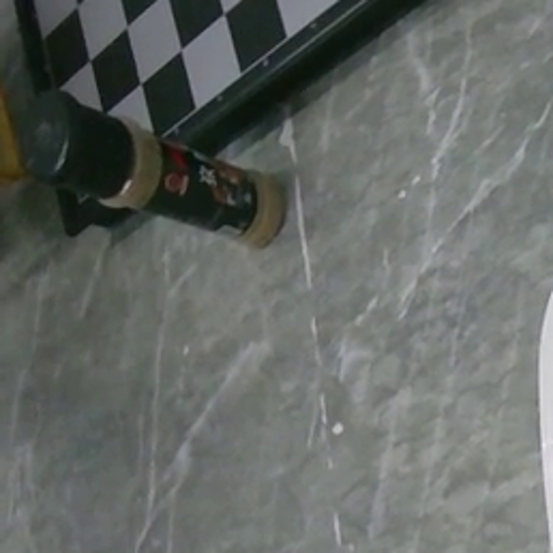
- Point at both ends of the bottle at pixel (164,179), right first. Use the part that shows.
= (283,217) and (22,132)
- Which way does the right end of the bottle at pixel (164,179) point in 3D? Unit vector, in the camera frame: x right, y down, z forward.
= x=0.78, y=0.16, z=0.61
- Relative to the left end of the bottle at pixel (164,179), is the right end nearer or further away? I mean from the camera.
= further away
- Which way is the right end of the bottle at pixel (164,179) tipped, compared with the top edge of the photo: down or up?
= down
